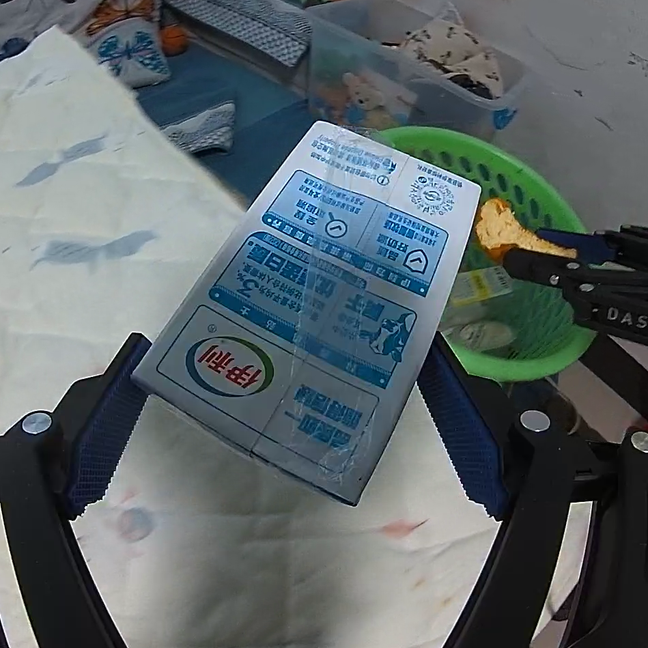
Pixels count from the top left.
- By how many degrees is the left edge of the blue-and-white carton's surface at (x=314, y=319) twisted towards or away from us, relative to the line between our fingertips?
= 0°
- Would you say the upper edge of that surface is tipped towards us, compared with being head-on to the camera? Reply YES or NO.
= NO
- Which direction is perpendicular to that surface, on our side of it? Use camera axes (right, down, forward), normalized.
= x=0.10, y=-0.35, z=-0.93
